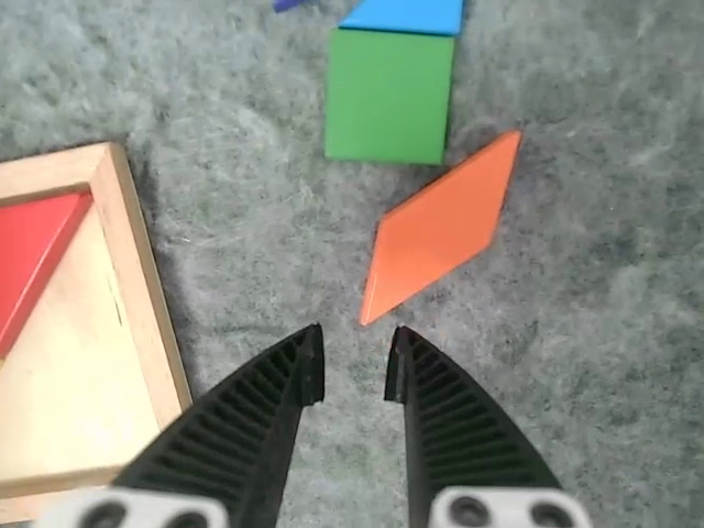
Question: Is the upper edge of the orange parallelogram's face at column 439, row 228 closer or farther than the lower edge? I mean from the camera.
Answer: Closer

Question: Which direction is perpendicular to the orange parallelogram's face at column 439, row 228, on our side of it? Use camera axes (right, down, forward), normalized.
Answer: x=0.02, y=0.28, z=-0.96

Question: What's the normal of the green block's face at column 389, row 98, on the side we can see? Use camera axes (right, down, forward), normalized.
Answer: x=-0.03, y=0.22, z=-0.98

